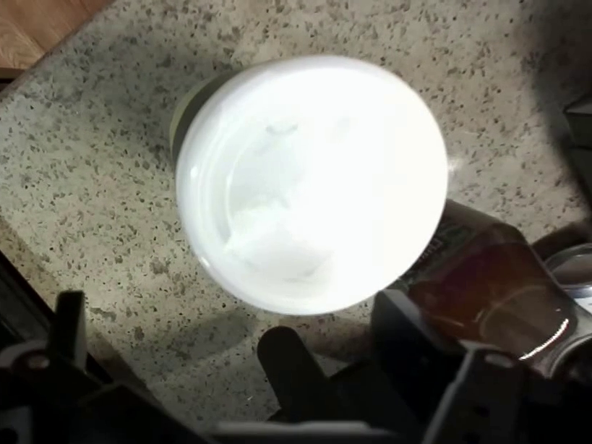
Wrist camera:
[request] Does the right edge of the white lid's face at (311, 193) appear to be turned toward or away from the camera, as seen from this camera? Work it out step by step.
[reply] Normal (right, down, forward): [0.25, 0.29, -0.93]
Result: away
